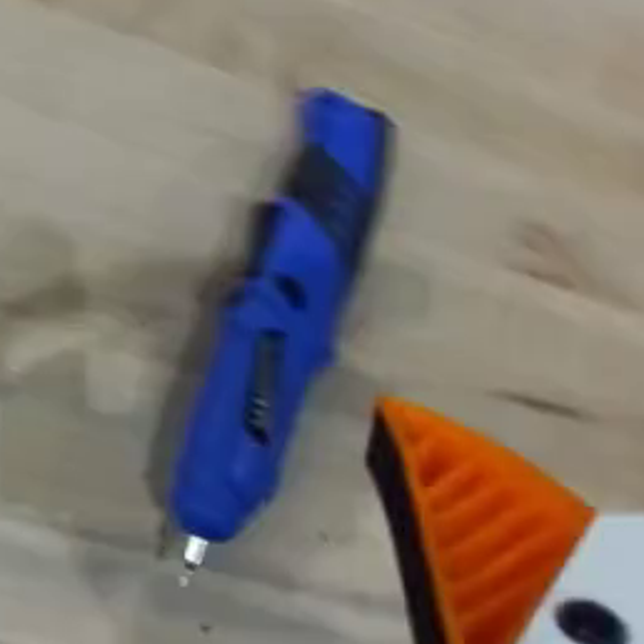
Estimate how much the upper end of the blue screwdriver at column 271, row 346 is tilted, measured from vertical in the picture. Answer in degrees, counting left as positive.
-20
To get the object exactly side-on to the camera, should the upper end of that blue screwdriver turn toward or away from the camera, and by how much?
turn it toward the camera by 5 degrees
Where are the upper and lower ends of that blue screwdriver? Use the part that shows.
column 361, row 100 and column 184, row 583
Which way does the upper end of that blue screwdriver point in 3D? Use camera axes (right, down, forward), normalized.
(0.33, -0.93, 0.13)
